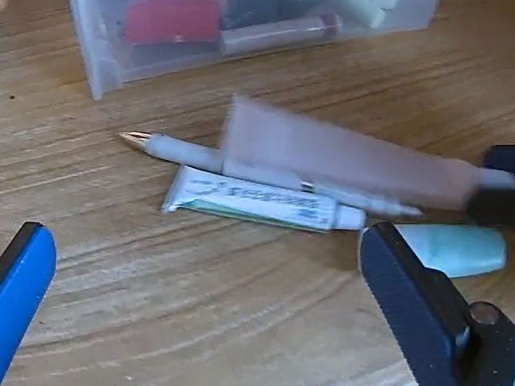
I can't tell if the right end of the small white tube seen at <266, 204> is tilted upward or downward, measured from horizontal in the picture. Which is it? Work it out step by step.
Ends: right <365, 221>; left <167, 184>
Result: Down.
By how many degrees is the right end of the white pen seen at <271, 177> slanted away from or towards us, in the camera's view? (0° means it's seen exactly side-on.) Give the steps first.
Ends: right <422, 214>; left <119, 136>
Axis, left to right (right, down, forward): [0.96, 0.26, -0.07]
Result: Towards by 3°.
